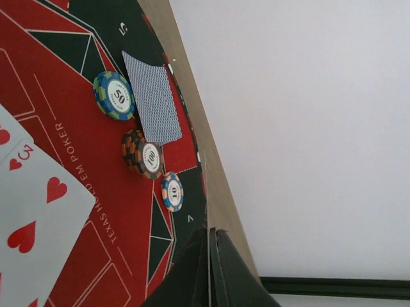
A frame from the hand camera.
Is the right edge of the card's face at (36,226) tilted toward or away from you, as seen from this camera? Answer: away
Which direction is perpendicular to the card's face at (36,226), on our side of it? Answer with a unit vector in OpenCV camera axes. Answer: x=0.92, y=-0.17, z=-0.35
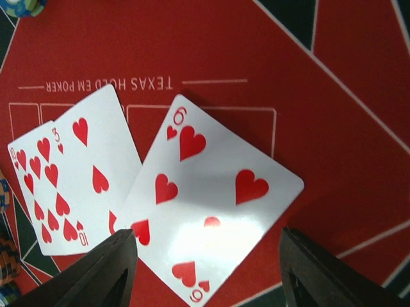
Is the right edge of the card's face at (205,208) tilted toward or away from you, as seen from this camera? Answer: toward
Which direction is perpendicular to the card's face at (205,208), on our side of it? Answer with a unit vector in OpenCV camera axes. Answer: x=-0.44, y=0.17, z=-0.88
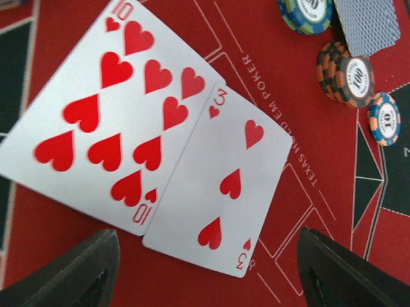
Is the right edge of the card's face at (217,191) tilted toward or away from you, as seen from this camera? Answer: away
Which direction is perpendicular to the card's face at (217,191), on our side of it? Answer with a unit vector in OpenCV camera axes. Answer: x=0.49, y=-0.01, z=-0.87
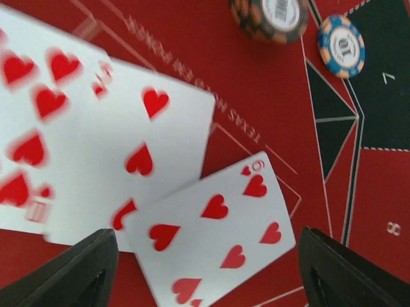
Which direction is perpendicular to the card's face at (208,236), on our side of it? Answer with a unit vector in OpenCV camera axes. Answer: x=0.38, y=-0.04, z=-0.92
